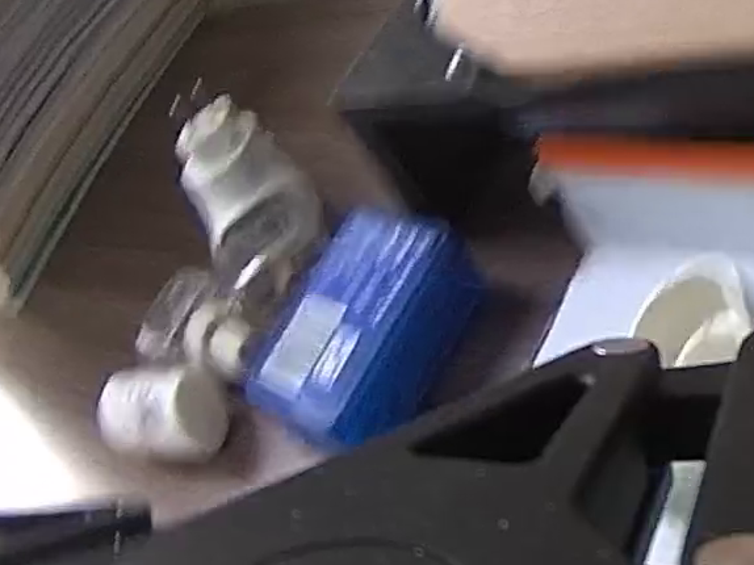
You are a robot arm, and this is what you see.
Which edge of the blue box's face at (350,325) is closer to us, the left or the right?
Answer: Right.
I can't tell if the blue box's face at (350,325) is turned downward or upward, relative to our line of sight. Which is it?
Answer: Up.
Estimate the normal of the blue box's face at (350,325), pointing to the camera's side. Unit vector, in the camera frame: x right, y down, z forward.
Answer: (-0.52, -0.61, -0.60)
